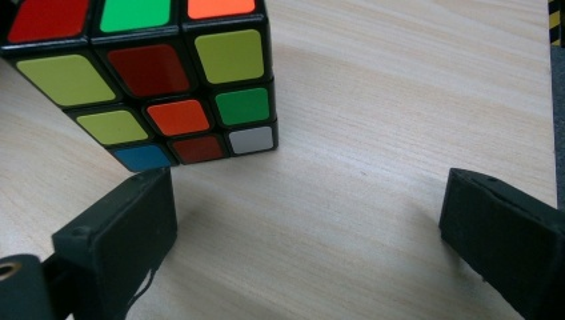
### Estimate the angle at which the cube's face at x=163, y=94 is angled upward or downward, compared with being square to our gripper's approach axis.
43 degrees down

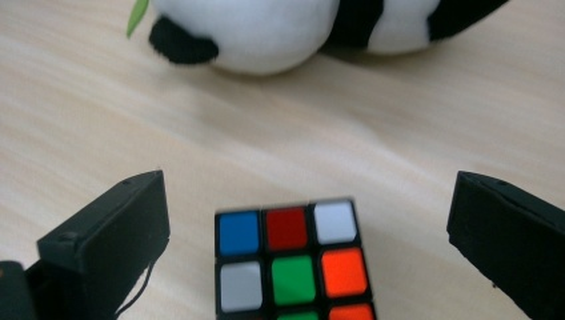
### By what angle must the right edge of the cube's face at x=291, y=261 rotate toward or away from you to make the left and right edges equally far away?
turn it 1 degree toward me

